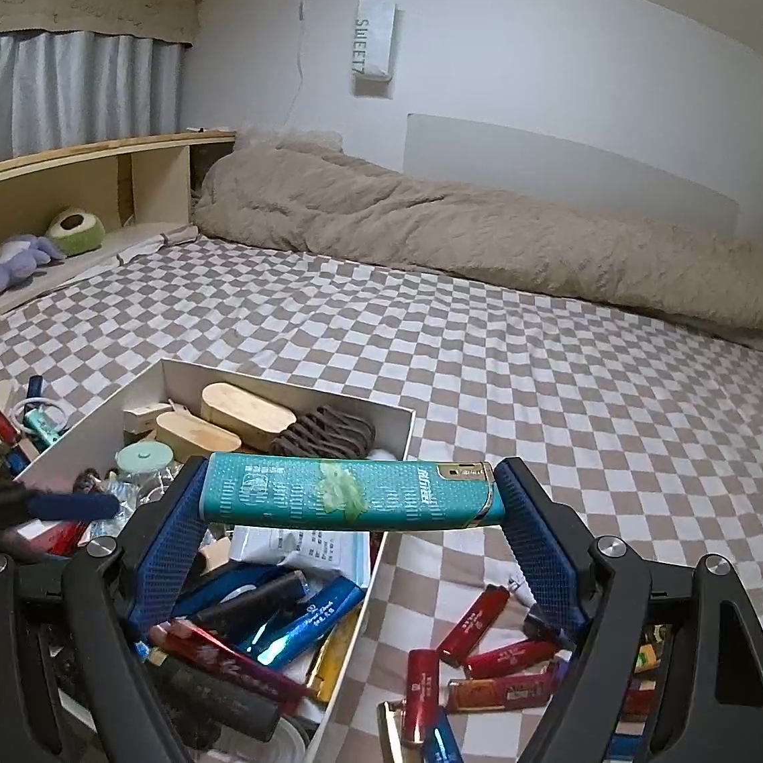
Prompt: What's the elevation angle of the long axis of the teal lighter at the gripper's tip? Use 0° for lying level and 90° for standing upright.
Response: 1°

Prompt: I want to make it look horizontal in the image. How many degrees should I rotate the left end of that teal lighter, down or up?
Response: turn it 1° down

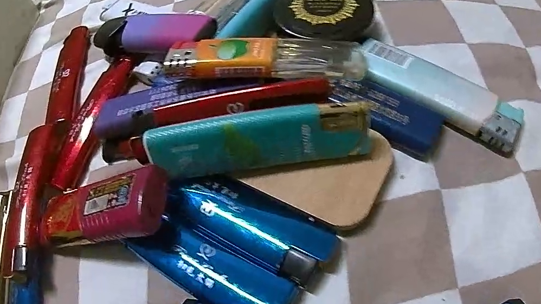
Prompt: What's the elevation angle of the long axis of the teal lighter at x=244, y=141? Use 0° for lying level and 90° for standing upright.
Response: 3°

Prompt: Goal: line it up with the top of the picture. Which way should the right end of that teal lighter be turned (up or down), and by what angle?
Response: turn it 7° down

